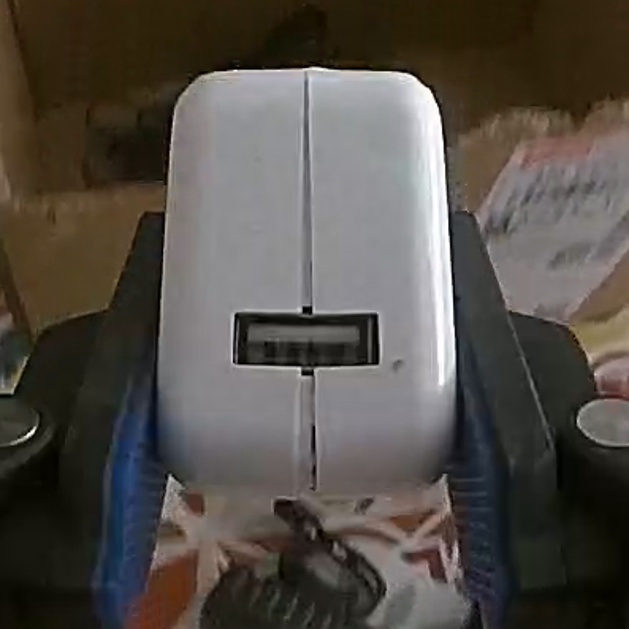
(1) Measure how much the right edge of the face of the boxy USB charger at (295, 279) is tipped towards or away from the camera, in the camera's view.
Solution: Away by 1 deg
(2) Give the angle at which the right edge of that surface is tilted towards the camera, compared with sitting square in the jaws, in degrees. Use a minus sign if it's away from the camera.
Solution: -1
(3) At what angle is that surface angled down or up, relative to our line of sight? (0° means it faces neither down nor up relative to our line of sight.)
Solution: Up by 6 deg
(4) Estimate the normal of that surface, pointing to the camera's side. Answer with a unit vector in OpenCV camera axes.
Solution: x=0.03, y=-0.08, z=-1.00
